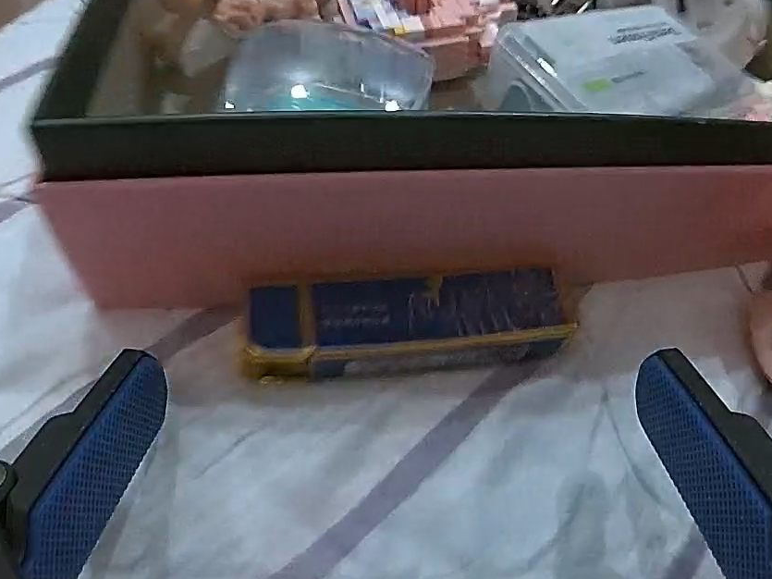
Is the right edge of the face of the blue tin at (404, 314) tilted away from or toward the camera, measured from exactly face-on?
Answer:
away
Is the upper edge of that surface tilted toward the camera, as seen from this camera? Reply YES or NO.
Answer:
NO
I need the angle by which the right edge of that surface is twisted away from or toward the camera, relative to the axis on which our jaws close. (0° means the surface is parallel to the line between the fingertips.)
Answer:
8° away
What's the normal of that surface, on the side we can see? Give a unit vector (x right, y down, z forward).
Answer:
x=0.14, y=-0.44, z=-0.89
